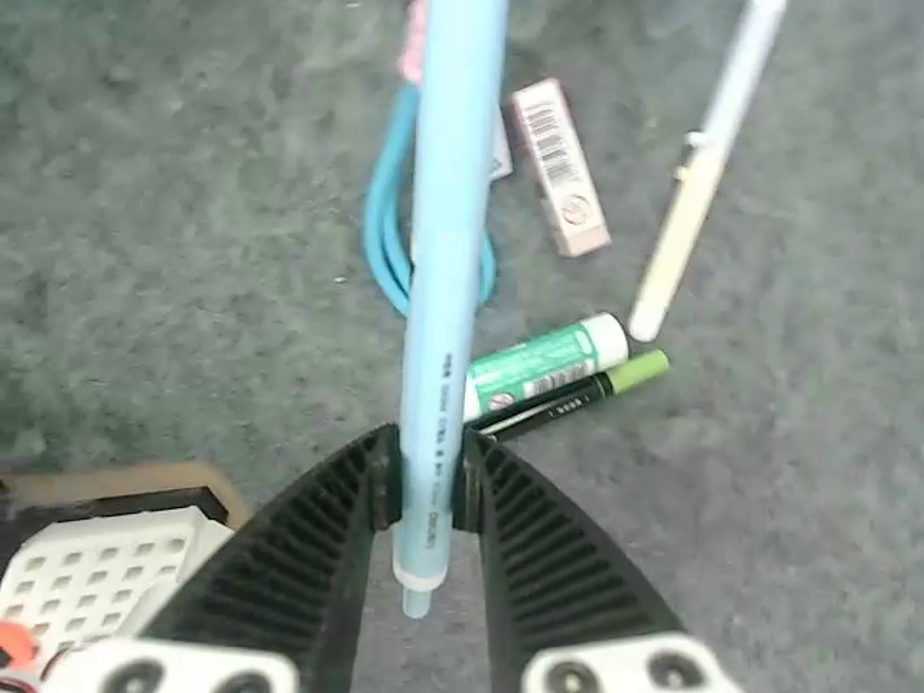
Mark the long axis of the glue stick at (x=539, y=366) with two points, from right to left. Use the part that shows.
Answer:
(x=624, y=332) and (x=457, y=400)
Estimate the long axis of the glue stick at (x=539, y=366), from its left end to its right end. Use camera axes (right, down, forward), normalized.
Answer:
x=0.92, y=-0.36, z=0.18
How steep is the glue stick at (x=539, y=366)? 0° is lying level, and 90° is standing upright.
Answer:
2°
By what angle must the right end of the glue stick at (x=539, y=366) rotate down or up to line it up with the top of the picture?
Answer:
turn it 22° down
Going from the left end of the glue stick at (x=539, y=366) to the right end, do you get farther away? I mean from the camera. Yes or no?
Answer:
yes
